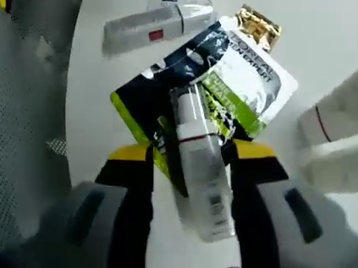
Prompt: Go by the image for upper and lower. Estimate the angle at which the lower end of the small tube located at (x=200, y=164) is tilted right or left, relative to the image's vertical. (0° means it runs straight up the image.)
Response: 11 deg right

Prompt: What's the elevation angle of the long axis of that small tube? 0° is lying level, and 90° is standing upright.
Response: 3 deg

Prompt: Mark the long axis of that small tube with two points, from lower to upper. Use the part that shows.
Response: (x=216, y=240) and (x=185, y=85)

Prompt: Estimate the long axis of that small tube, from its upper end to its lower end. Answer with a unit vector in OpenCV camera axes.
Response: [0.14, 0.97, -0.21]

